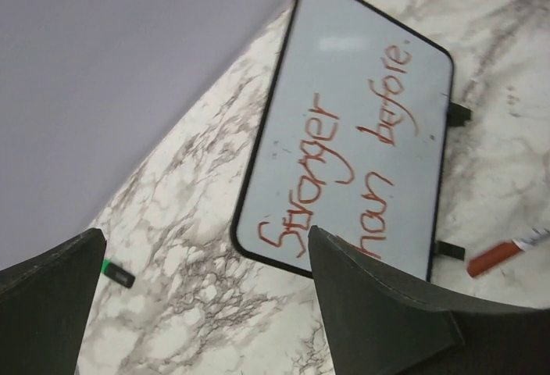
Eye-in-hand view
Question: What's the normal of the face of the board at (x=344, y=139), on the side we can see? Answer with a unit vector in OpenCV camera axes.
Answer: (0.45, -0.17, -0.87)

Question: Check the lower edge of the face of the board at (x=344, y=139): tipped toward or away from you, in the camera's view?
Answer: toward me

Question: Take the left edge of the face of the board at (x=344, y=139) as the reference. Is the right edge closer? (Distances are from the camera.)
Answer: no

